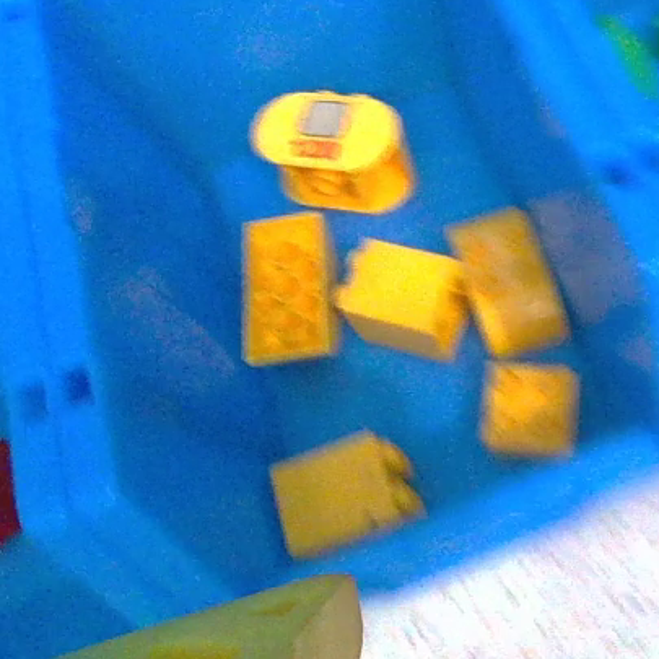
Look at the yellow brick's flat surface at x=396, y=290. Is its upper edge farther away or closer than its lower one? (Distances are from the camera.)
Farther away.
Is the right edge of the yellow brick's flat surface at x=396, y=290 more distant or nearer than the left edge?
Nearer.
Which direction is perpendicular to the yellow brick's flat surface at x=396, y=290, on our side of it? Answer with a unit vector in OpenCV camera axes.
(-0.36, -0.33, -0.87)
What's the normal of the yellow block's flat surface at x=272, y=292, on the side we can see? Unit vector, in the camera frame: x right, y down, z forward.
(-0.26, -0.37, -0.89)
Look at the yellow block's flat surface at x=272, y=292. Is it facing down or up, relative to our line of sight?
Up.
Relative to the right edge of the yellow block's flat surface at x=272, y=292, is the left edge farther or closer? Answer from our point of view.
Farther.
